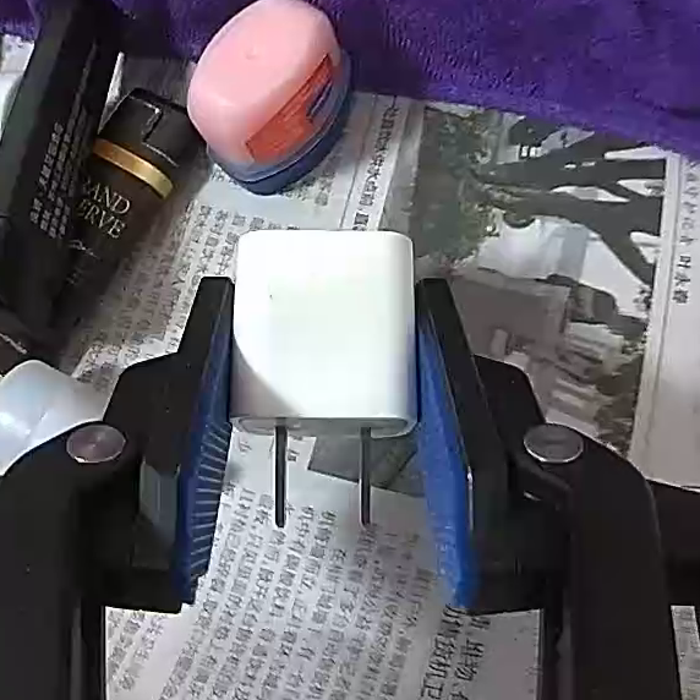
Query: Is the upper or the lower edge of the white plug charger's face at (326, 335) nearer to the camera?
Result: the lower edge
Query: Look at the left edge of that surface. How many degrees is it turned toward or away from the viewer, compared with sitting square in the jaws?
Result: away from the viewer by 5°
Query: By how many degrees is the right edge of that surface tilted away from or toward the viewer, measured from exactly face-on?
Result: toward the viewer by 5°
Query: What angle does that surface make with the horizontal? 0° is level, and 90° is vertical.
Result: 3°
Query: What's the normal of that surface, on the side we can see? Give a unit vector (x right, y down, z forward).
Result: x=-0.06, y=-0.25, z=-0.97
